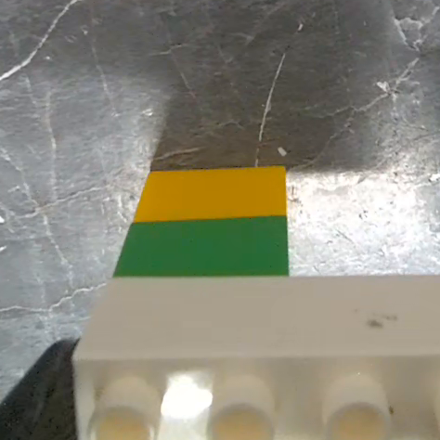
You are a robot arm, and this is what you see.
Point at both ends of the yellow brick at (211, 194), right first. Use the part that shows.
(286, 192) and (134, 197)
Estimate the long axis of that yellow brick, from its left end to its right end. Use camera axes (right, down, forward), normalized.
(1.00, -0.02, -0.04)
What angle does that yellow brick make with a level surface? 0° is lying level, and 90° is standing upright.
2°
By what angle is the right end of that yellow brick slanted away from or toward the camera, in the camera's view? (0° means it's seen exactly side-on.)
3° toward the camera
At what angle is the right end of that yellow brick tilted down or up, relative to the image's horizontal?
2° up
